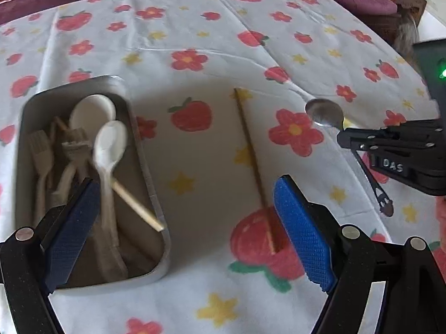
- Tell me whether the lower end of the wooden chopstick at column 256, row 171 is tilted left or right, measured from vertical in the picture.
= right
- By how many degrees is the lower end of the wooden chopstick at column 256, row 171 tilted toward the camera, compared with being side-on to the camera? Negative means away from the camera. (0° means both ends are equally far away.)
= 29
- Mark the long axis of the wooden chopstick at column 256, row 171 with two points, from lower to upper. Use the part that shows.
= column 274, row 253 and column 234, row 88
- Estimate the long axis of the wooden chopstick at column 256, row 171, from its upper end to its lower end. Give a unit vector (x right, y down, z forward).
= [0.16, 0.87, -0.48]
